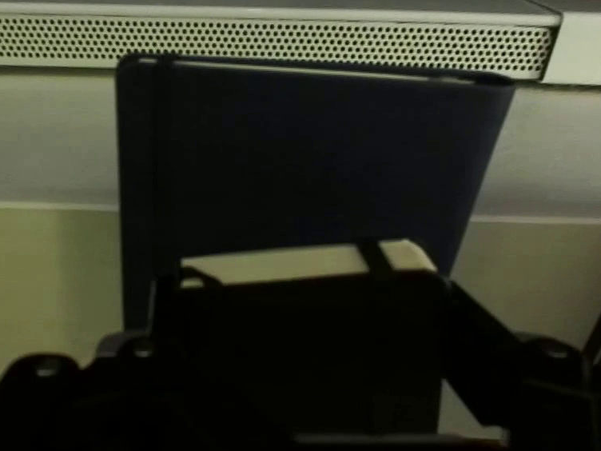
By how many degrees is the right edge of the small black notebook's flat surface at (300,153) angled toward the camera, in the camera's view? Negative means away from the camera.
-5

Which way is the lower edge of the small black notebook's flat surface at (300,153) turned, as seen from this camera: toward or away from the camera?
Away

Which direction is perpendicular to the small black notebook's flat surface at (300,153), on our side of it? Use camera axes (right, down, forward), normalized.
x=0.08, y=0.48, z=-0.87

